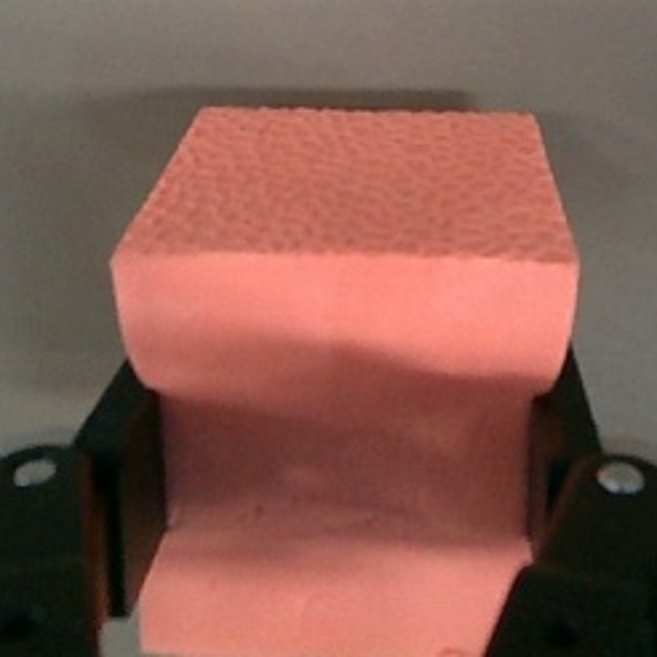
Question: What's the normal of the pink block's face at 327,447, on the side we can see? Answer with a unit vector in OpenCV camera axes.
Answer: [-0.07, 0.56, -0.83]

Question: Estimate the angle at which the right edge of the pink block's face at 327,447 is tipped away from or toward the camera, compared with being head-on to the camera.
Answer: 5 degrees toward the camera

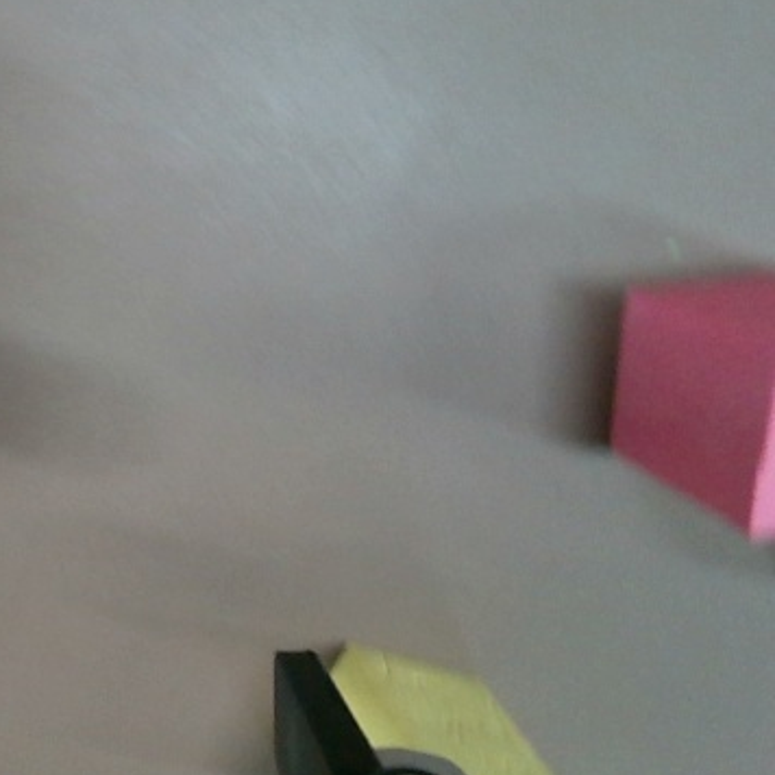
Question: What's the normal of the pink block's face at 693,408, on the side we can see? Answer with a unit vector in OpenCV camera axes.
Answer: [-0.90, 0.14, -0.41]

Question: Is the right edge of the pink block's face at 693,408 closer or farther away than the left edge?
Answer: closer

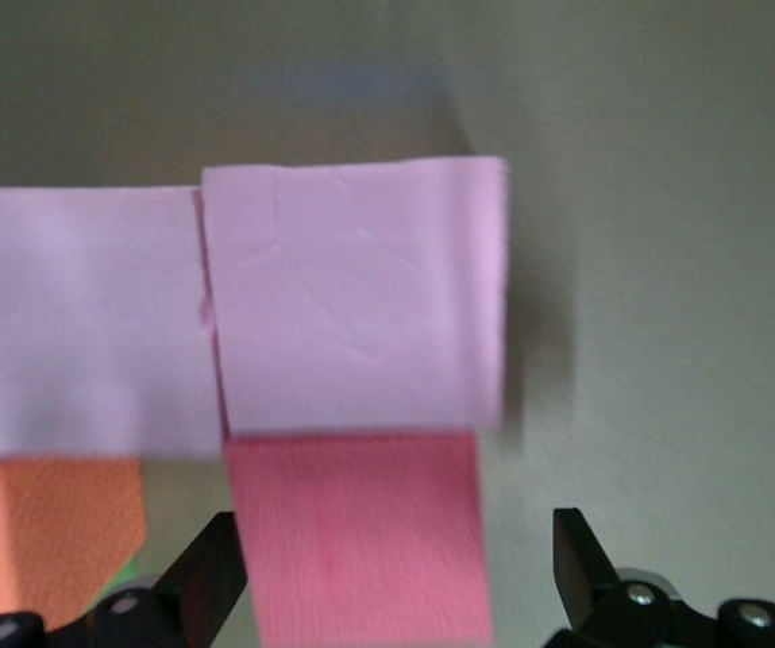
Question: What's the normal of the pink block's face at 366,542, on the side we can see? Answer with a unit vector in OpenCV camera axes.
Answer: [-0.11, 0.20, -0.97]

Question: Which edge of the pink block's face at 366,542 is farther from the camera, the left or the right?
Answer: the left edge

